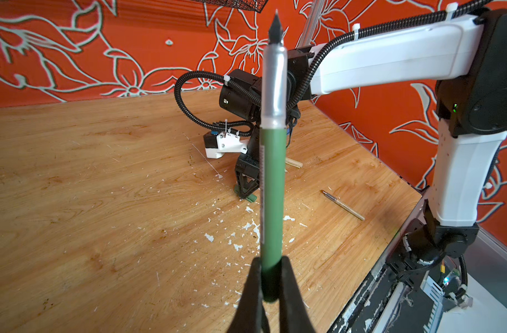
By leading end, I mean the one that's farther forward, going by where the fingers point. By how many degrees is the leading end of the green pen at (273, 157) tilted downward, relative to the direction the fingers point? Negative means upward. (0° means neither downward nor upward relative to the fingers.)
-71
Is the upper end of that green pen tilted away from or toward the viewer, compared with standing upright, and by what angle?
34° away
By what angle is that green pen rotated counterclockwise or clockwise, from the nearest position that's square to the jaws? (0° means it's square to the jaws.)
1° CW
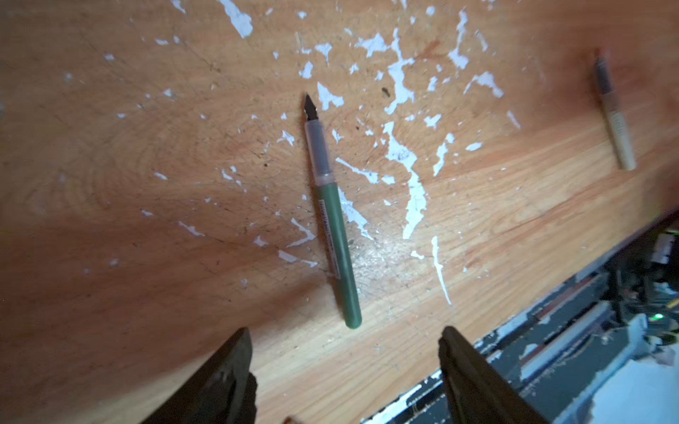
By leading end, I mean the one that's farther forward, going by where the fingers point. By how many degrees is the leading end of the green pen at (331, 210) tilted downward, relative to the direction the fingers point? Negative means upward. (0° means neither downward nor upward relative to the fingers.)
-71
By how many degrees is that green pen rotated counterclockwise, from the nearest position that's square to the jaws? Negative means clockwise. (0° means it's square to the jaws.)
13
